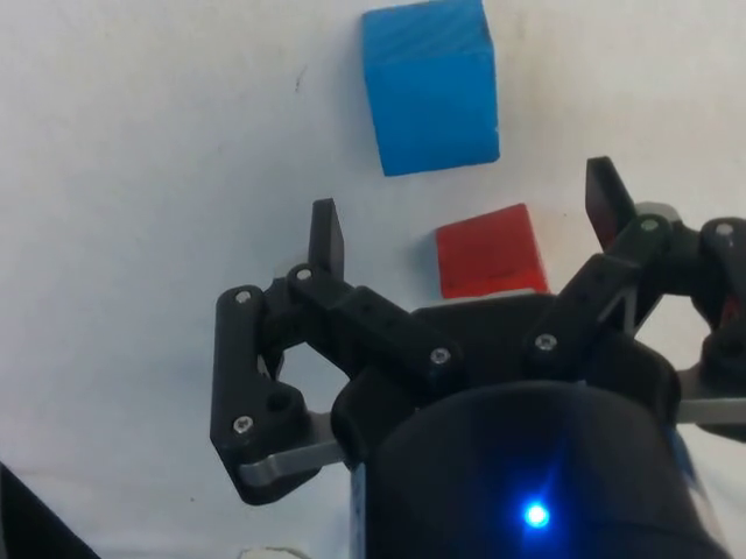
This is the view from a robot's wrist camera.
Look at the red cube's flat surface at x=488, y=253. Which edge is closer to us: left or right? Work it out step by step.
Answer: Normal (right, down, forward): x=-0.36, y=-0.67, z=-0.65
Result: right
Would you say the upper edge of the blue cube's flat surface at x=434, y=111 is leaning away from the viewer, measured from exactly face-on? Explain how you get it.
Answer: Normal (right, down, forward): x=-0.03, y=0.68, z=-0.73
Result: no
